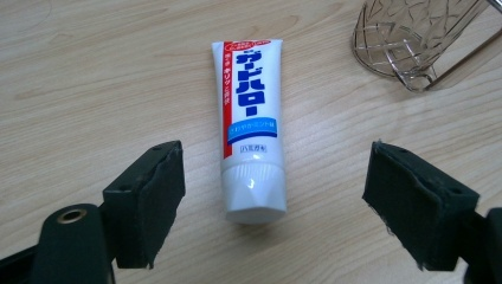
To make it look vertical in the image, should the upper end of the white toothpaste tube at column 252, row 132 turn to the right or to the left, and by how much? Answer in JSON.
{"turn": "right", "degrees": 5}
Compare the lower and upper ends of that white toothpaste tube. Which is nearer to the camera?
Lower.
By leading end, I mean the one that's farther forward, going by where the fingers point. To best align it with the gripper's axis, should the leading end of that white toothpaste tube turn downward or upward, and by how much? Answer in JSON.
{"turn": "down", "degrees": 40}
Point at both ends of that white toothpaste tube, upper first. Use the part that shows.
column 244, row 40 and column 260, row 222
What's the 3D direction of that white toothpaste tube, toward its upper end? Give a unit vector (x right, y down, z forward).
x=-0.07, y=-0.84, z=0.54
